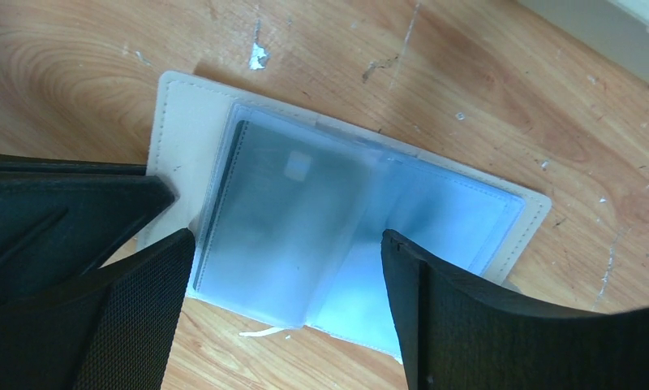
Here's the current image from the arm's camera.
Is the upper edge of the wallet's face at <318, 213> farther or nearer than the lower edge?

nearer

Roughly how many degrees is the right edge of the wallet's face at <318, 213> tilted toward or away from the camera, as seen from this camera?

away from the camera by 4 degrees

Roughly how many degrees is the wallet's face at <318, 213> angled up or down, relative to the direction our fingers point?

up by 26 degrees

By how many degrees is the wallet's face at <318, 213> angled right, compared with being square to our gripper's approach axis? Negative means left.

2

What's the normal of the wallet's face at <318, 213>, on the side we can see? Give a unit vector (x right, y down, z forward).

(0.08, 0.41, -0.91)

